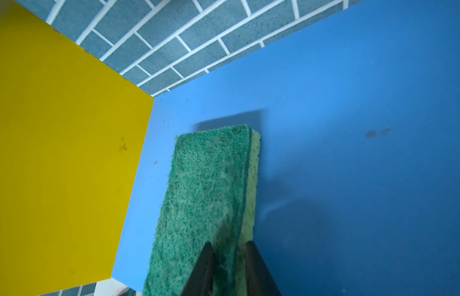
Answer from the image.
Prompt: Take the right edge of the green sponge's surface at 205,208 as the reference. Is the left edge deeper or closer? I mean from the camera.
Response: deeper

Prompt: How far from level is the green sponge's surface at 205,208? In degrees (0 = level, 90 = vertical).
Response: 1 degree

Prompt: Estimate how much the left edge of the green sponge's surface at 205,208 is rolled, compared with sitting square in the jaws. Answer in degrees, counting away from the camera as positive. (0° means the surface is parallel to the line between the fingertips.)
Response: 32

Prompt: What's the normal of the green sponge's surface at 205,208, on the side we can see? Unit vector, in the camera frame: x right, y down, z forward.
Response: (-0.51, -0.36, -0.78)

